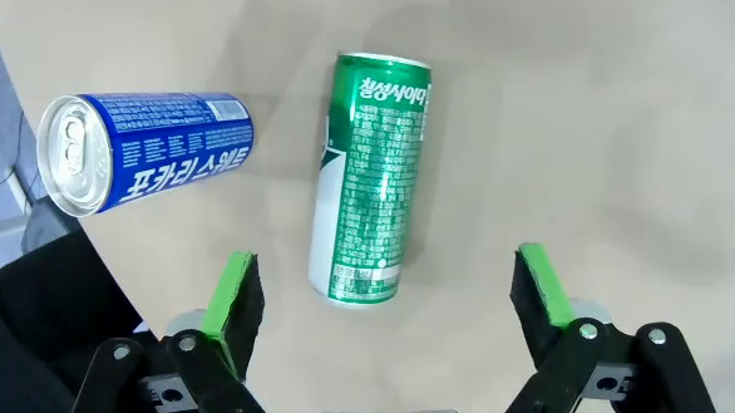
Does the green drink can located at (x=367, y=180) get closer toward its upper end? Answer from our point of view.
Yes.

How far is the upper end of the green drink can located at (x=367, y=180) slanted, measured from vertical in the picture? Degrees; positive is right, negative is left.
6

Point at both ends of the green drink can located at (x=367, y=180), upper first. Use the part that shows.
(x=381, y=55) and (x=354, y=305)

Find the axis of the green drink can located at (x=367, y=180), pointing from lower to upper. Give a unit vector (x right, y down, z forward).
x=0.10, y=-0.96, z=-0.25

